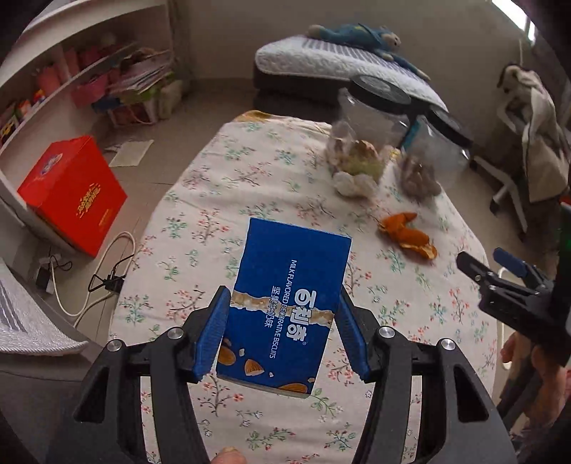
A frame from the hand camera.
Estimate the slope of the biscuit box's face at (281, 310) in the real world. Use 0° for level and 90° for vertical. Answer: 19 deg
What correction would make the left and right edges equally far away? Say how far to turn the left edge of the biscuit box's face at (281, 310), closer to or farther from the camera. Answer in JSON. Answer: {"turn": "closer", "degrees": 3}
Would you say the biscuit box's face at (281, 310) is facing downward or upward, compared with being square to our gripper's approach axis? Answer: Up
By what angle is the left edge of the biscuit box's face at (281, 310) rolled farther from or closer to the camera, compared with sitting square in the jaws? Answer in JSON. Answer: {"direction": "farther", "degrees": 4}
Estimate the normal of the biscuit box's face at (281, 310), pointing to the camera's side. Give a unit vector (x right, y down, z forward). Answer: x=-0.04, y=-0.22, z=-0.98
